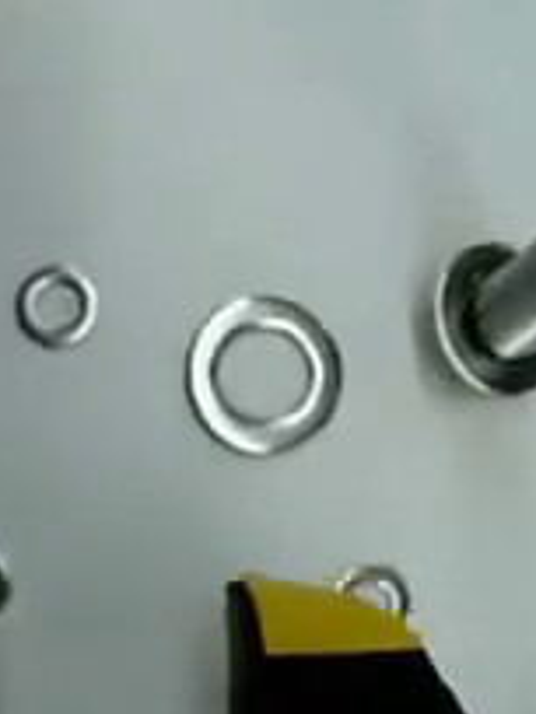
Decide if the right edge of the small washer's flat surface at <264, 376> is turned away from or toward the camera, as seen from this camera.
away

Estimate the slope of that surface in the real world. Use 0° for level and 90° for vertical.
1 deg

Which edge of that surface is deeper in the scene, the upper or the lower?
upper

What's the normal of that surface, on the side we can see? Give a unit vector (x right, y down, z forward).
[0.18, -0.26, -0.95]

